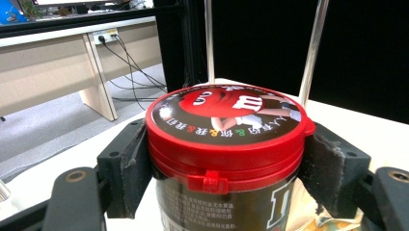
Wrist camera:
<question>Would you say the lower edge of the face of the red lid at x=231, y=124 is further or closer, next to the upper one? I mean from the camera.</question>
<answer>Closer</answer>
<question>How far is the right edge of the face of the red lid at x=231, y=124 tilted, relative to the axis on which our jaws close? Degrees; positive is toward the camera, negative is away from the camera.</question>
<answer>1</answer>
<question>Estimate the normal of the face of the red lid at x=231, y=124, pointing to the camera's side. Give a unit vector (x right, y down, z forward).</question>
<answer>x=-0.02, y=-0.87, z=-0.49</answer>
